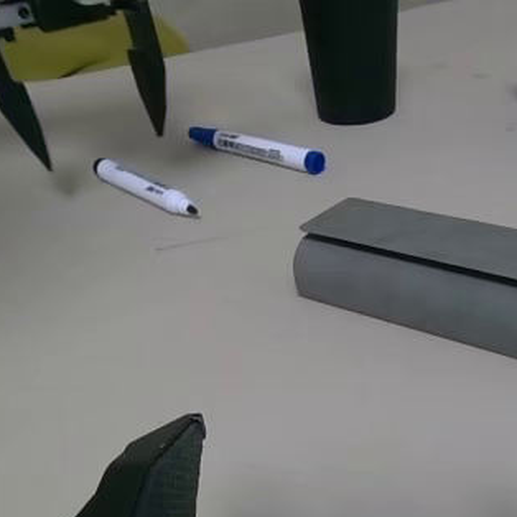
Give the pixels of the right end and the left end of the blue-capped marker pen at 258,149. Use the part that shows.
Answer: 325,165 and 188,132
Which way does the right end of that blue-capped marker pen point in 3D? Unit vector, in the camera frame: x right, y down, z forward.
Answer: [0.69, 0.25, -0.68]
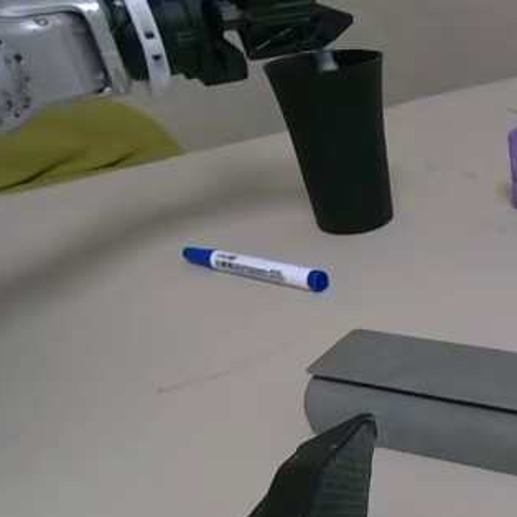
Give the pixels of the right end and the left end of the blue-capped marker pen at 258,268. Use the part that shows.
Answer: 328,283 and 183,252
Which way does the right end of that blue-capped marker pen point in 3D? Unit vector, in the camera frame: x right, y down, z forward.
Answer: [0.69, 0.13, -0.71]
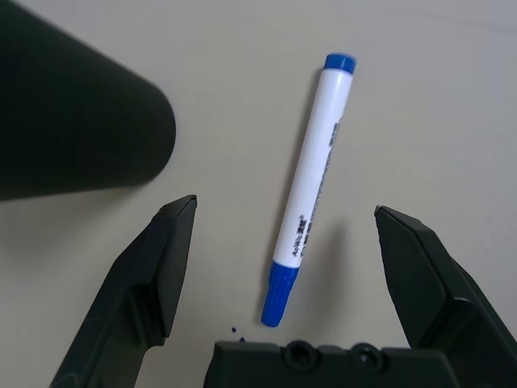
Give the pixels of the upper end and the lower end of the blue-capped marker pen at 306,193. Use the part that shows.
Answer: 343,54 and 270,326
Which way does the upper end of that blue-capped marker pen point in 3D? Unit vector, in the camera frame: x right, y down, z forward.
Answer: [0.24, -0.96, -0.11]
